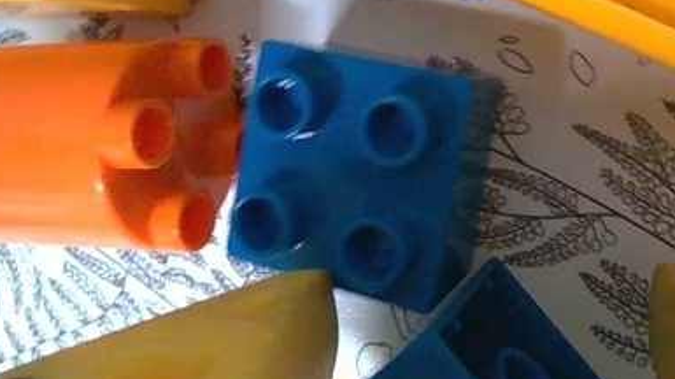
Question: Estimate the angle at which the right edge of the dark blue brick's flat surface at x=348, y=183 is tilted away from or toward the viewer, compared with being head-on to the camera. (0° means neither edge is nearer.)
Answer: Toward by 22°.

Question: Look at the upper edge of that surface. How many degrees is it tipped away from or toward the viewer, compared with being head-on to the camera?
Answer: Toward by 6°.

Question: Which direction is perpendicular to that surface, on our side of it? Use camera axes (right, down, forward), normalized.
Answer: [-0.38, 0.11, -0.92]

